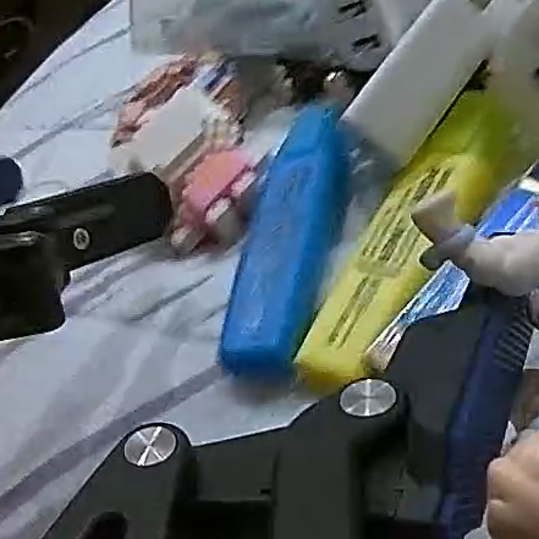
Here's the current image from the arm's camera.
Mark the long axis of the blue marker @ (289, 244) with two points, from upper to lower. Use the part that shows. (332, 109) and (254, 381)
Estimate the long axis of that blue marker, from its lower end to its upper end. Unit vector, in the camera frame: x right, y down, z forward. x=0.24, y=-0.73, z=0.64
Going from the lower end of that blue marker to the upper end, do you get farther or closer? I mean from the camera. farther
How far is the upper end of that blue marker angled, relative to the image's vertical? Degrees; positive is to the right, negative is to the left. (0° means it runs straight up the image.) 16
